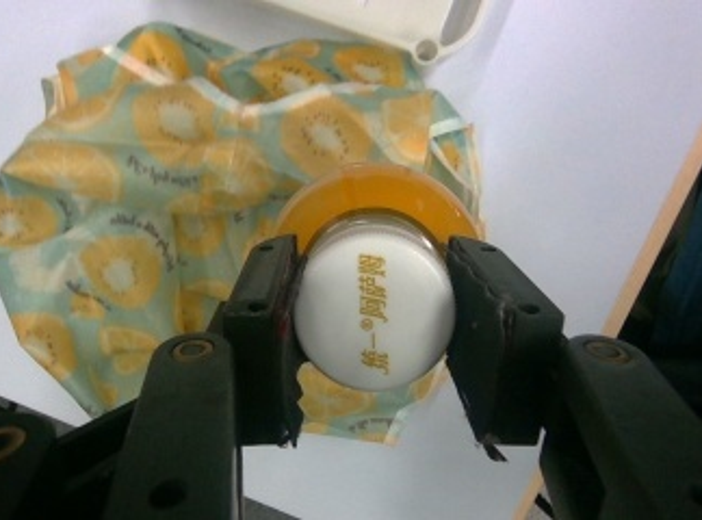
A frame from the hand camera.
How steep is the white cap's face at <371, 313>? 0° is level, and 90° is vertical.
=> 4°
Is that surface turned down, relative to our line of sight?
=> Yes
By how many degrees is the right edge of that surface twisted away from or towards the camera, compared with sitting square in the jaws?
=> Towards by 4°
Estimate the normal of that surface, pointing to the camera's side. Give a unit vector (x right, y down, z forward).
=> [-0.02, 0.20, -0.98]
